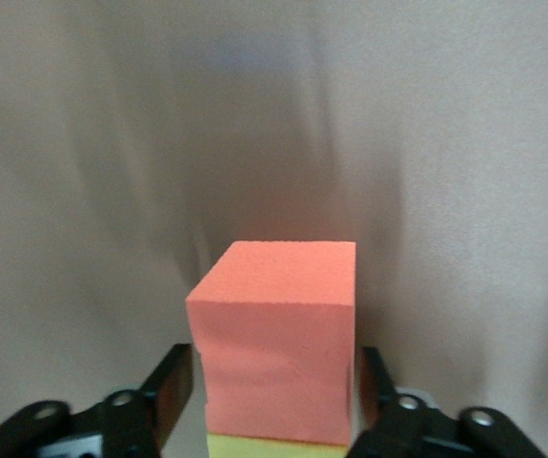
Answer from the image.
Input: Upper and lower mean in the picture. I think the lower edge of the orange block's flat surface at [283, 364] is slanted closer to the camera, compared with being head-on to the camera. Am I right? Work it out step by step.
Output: Normal (right, down, forward): [-0.19, 0.31, -0.93]
Result: no
